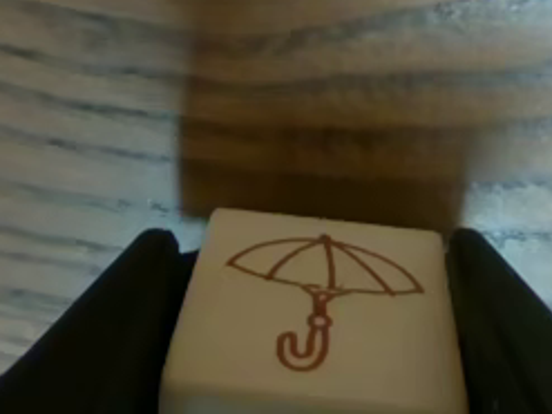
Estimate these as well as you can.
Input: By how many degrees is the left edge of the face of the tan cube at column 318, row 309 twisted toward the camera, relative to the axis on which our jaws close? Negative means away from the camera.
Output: 3
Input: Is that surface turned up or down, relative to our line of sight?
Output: Up.
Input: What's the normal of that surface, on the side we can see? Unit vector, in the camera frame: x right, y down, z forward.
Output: [0.05, -0.76, -0.64]
